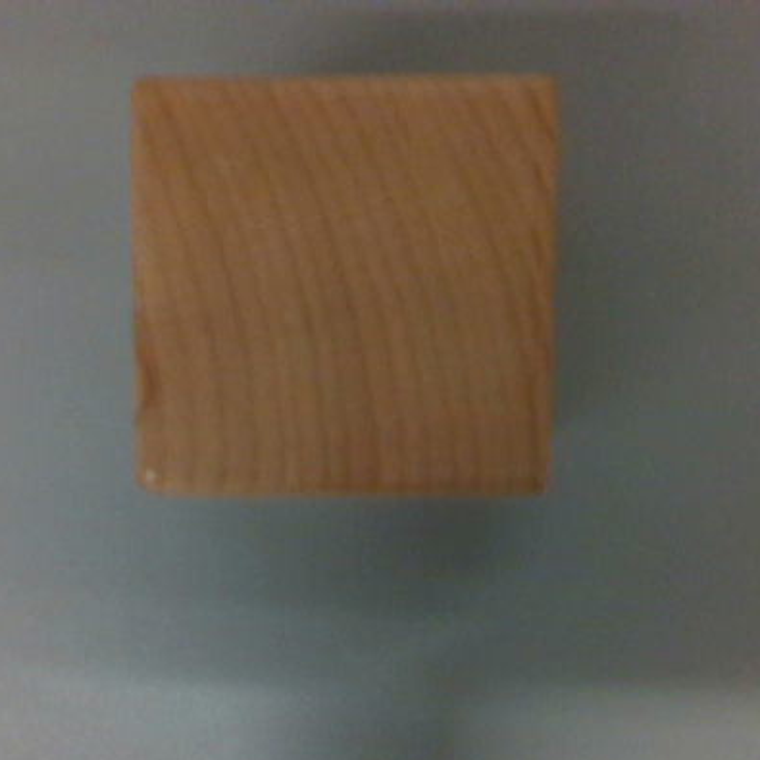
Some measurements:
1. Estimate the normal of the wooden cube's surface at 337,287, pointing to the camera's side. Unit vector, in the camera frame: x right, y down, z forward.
x=0.02, y=0.01, z=-1.00
